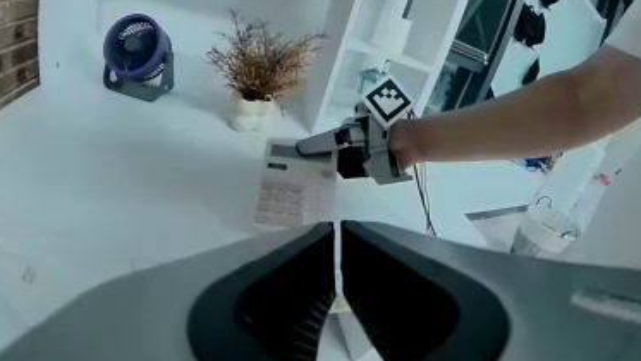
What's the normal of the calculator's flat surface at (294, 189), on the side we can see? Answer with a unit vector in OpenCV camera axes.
[0.11, -0.38, -0.92]
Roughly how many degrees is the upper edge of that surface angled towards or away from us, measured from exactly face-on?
20 degrees away
